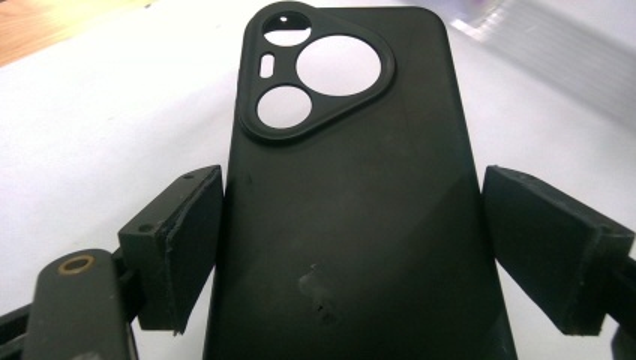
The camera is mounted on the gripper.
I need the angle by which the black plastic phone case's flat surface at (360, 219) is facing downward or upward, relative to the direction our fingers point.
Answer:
Up by 40 degrees
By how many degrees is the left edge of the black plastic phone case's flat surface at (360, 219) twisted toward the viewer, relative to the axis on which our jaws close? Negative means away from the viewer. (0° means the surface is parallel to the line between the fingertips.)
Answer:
0
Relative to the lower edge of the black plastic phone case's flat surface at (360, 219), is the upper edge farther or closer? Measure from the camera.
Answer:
Farther
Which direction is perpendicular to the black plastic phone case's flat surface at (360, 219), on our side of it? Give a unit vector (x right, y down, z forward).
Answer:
[0.00, -0.39, -0.92]
